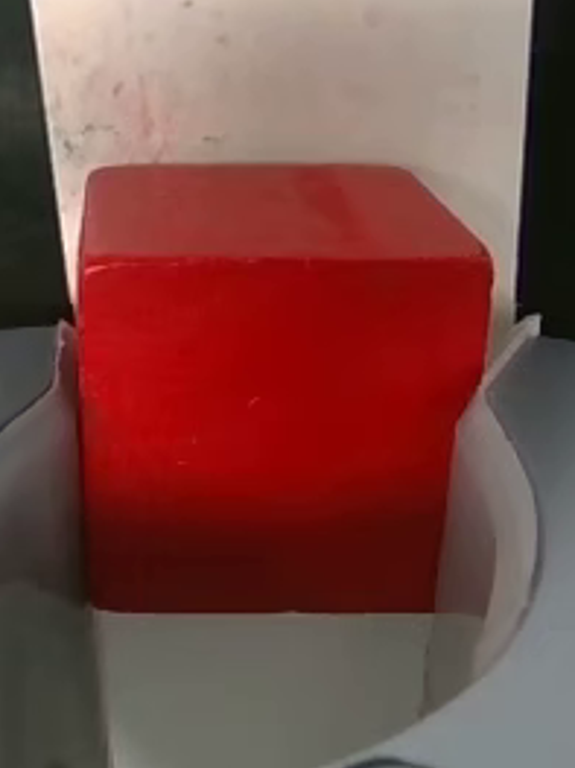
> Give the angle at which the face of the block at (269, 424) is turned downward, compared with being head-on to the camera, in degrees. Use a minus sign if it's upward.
19
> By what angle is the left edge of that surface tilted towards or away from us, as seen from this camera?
5° towards.
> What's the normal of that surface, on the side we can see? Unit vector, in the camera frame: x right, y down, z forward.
(0.10, 0.29, -0.95)
